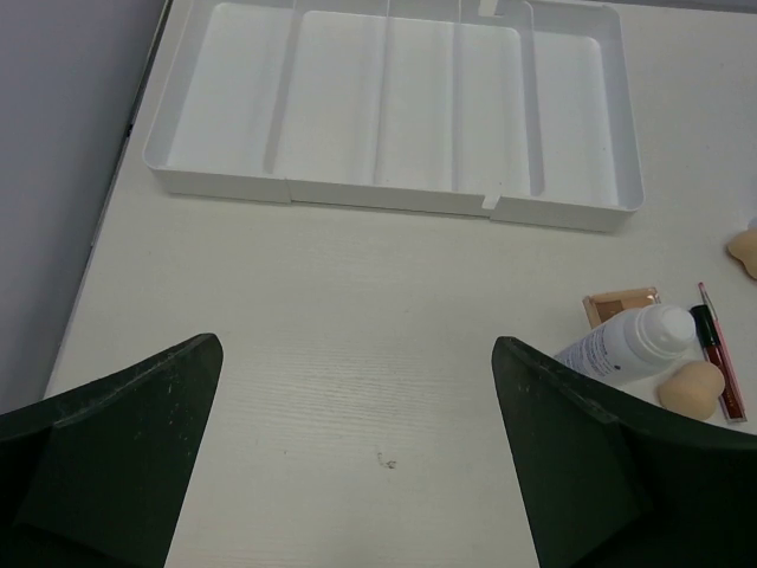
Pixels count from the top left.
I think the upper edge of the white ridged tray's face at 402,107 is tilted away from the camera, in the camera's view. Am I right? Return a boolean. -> True
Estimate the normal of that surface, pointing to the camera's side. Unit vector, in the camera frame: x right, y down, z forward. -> x=0.04, y=-0.35, z=-0.93
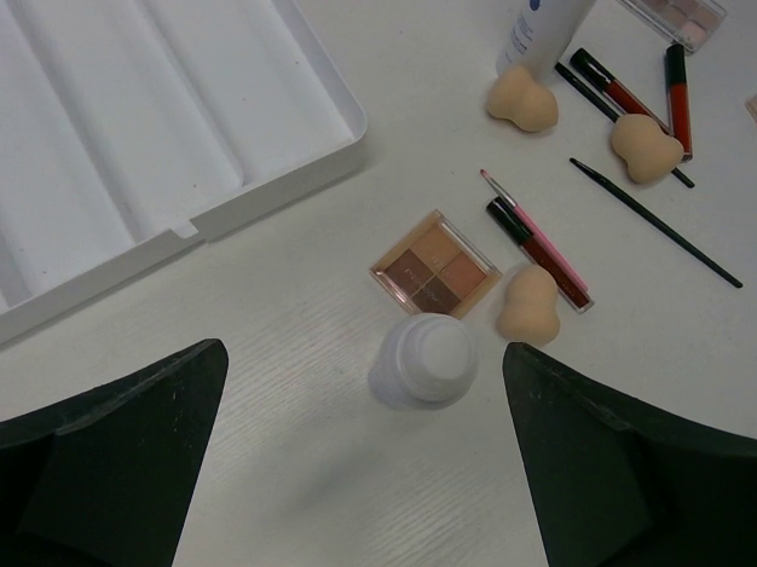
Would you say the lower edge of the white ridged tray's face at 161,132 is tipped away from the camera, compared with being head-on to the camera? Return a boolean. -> False
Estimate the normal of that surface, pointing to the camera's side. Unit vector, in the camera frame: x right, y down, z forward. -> x=0.09, y=-0.25, z=-0.96
